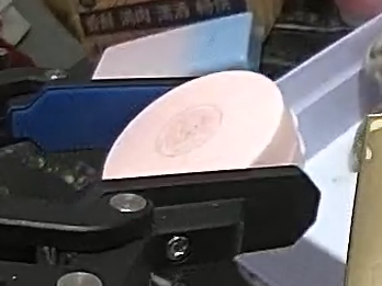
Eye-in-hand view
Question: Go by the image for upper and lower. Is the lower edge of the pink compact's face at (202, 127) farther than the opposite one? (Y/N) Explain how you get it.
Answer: Normal (right, down, forward): (-0.43, -0.70, -0.58)
Result: N

